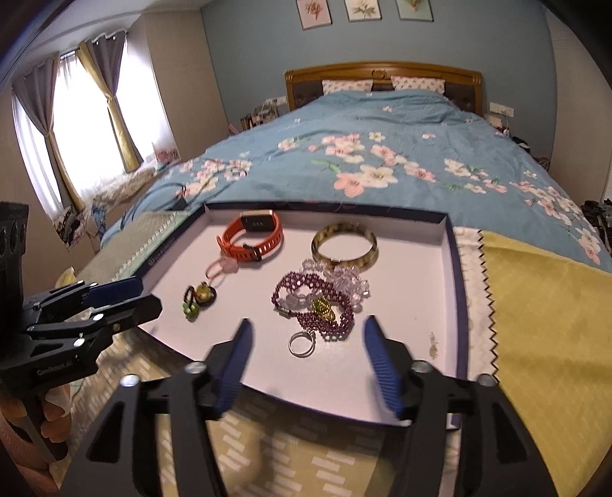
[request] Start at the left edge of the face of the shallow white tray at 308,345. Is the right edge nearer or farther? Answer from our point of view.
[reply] Nearer.
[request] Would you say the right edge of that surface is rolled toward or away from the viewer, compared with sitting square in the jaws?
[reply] Toward the viewer.
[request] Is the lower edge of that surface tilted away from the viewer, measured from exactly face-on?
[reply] No.
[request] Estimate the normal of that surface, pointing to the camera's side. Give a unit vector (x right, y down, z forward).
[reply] x=-0.16, y=-0.75, z=-0.64
